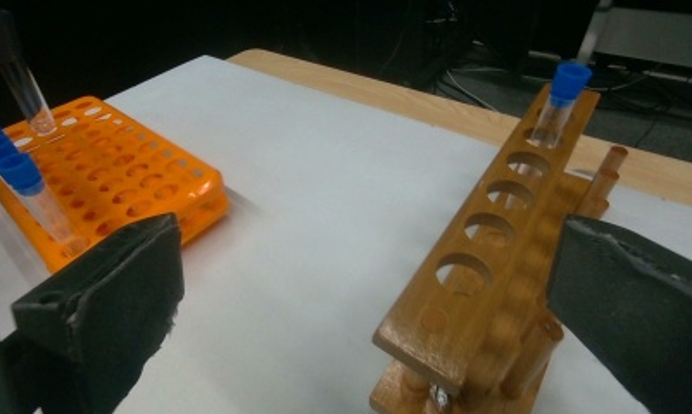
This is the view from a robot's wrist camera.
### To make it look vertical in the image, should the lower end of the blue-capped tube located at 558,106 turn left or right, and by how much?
turn it right by 24 degrees

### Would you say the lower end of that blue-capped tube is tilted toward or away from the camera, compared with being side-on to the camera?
away

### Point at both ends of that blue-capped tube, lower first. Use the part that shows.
541,146 and 577,63

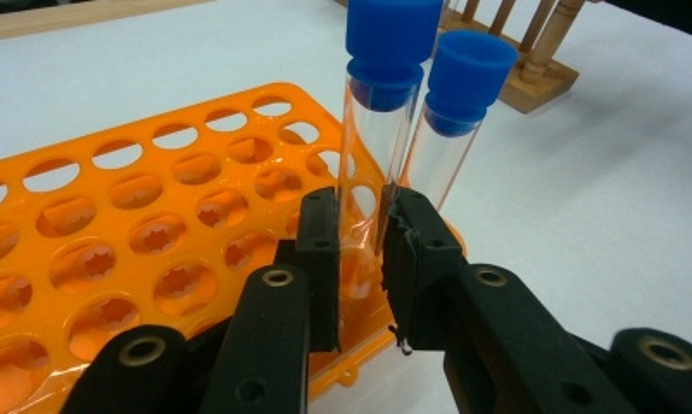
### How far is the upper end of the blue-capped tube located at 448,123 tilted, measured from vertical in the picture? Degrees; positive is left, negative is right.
-22

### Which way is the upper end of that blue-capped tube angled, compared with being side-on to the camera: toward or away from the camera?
toward

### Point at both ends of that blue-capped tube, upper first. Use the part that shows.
483,33 and 417,202

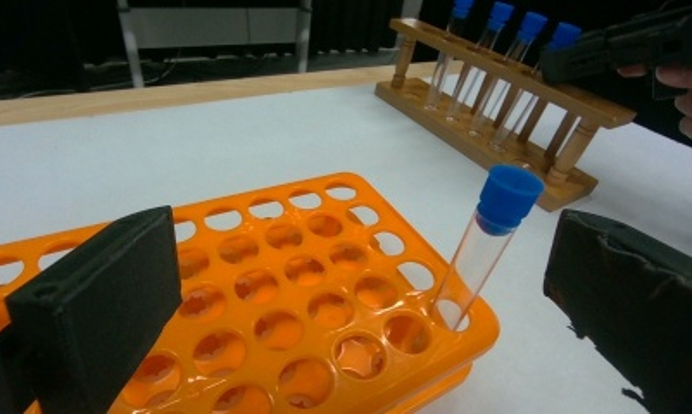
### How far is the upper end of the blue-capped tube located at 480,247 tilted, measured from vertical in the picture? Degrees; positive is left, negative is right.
-27

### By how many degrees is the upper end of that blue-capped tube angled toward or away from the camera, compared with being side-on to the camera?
toward by 40 degrees

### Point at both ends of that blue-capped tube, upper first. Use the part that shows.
521,168 and 441,322

